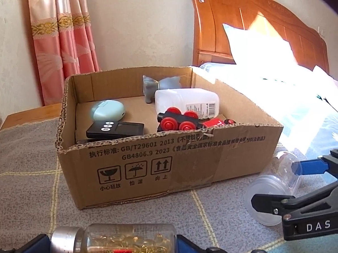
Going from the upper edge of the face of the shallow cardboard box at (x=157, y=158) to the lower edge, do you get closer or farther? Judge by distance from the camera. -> farther
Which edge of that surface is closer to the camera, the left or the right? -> left
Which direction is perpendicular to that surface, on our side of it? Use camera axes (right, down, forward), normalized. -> [0.37, 0.48, -0.79]
